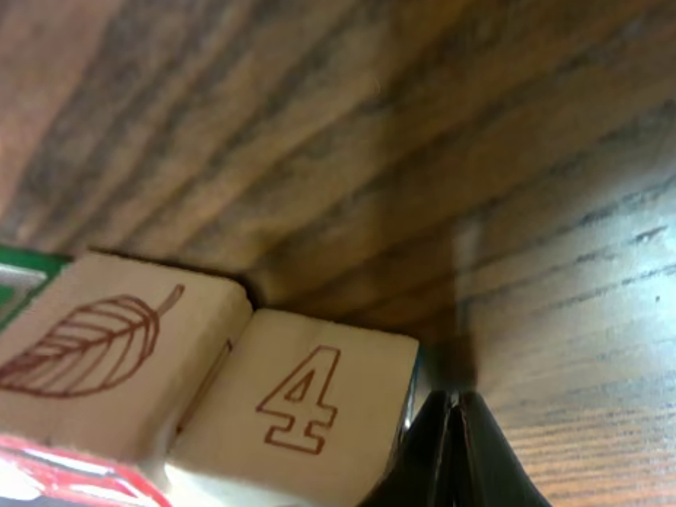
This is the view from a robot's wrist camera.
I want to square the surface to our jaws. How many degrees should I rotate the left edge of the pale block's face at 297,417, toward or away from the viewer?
Turn it away from the viewer by 3 deg
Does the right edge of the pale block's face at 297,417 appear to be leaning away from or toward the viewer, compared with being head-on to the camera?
Toward
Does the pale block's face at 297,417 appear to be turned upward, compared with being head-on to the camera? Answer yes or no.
Yes
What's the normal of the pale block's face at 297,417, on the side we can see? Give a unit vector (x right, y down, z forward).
x=-0.12, y=-0.63, z=-0.76
